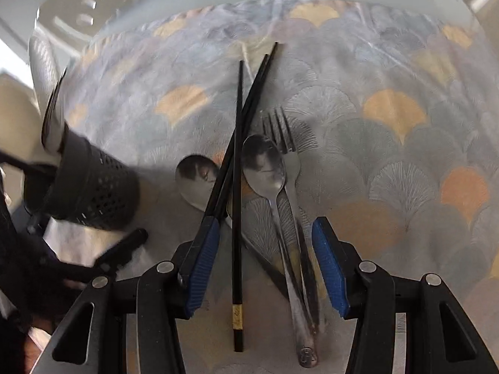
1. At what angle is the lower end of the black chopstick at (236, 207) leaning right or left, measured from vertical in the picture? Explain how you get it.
Ends: lower (239, 351); upper (241, 60)
Result: 0 deg
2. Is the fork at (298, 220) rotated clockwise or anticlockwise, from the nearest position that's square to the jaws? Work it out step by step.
Ends: upper (277, 106); lower (314, 332)
Axis, lower to upper (right, down, forward): [-0.11, -0.96, 0.26]
Fingers: [0.05, -0.35, 0.94]
Result: anticlockwise
